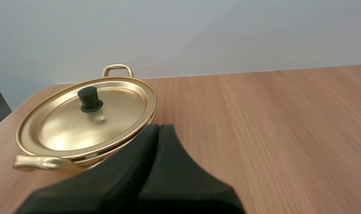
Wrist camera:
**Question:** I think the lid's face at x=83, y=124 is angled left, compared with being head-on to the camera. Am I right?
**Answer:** yes

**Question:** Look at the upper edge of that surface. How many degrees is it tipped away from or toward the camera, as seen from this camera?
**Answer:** 56 degrees away from the camera

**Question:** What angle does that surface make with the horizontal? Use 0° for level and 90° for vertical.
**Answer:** 1 degree

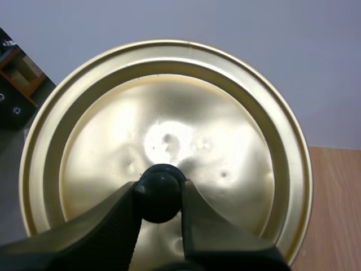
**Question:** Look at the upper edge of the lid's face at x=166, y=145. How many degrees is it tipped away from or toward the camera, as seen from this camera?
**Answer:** 4 degrees away from the camera

